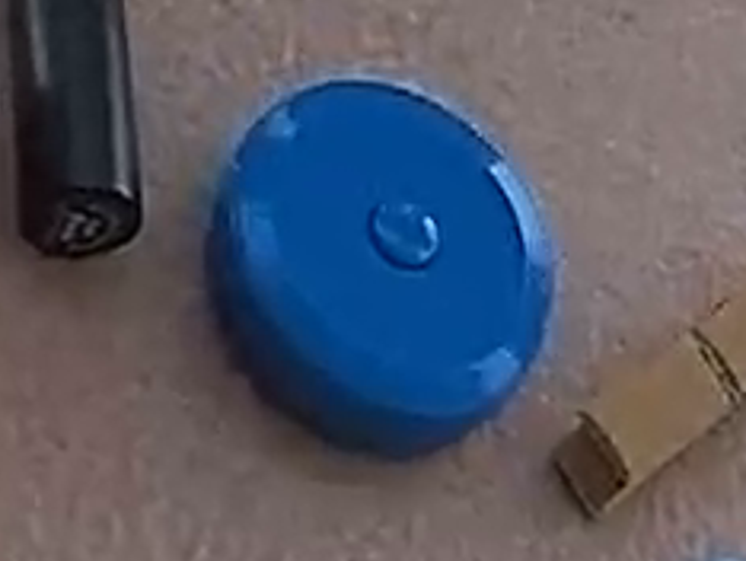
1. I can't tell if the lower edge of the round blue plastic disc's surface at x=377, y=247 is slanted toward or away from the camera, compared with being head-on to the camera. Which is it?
toward
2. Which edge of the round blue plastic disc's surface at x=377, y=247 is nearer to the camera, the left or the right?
left
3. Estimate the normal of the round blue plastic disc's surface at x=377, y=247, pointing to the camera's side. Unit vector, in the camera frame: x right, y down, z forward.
(0.39, -0.49, -0.78)
